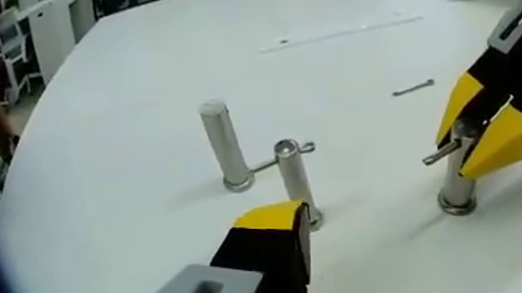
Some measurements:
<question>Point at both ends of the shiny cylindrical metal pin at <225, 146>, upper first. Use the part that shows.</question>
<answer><210, 100> and <243, 190></answer>
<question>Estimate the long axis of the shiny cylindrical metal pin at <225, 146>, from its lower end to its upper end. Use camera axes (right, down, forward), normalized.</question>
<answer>x=-0.23, y=-0.76, z=-0.61</answer>
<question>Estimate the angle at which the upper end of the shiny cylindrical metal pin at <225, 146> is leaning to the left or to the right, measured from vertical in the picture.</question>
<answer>21 degrees to the left.</answer>
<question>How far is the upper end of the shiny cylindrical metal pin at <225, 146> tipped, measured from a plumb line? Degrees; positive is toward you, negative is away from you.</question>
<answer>-1</answer>
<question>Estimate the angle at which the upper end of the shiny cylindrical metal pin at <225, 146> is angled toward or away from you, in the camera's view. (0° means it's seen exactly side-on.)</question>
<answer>36 degrees toward me.</answer>
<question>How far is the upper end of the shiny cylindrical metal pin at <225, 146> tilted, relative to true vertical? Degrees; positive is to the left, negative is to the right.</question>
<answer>0</answer>
